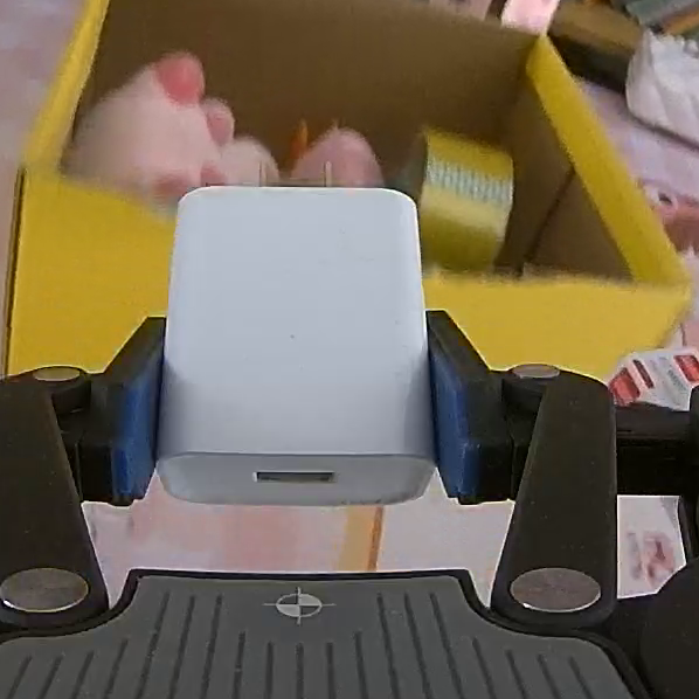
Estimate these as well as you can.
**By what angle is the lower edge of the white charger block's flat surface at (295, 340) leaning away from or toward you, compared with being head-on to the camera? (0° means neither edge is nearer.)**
toward me by 25 degrees

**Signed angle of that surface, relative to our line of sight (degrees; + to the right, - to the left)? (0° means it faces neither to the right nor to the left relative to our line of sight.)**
1

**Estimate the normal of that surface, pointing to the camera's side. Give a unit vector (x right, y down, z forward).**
(0.07, -0.41, -0.91)

